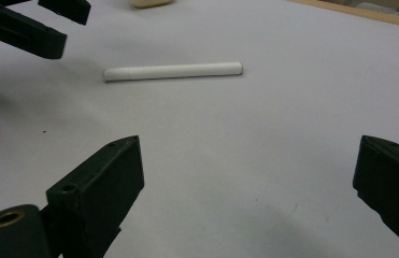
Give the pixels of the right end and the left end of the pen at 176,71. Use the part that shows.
242,68 and 102,75
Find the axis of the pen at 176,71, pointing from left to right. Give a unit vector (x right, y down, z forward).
x=0.99, y=-0.04, z=-0.14
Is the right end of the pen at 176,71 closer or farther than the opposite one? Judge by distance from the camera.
Closer.
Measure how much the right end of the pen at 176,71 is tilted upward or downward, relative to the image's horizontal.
Upward by 3 deg.
